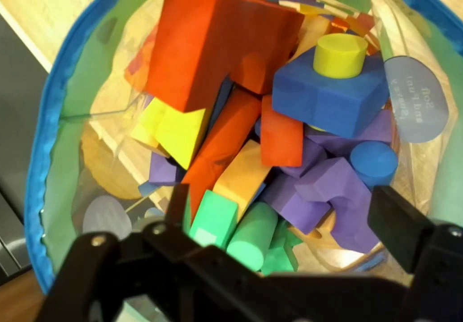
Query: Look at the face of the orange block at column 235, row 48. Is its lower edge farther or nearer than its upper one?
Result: farther
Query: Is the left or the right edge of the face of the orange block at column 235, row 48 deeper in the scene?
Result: the right edge
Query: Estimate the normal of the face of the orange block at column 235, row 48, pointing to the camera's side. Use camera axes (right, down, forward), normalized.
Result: (0.79, 0.51, -0.34)
